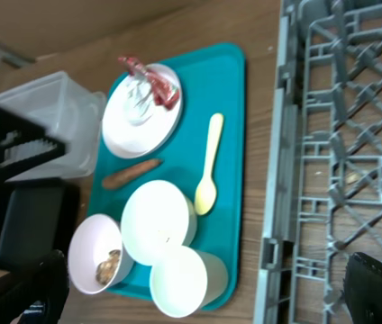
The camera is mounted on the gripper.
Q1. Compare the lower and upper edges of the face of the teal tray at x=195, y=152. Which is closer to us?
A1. Lower

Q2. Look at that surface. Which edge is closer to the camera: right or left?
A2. Right

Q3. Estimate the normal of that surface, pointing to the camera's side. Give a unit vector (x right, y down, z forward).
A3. (-0.53, -0.28, -0.80)

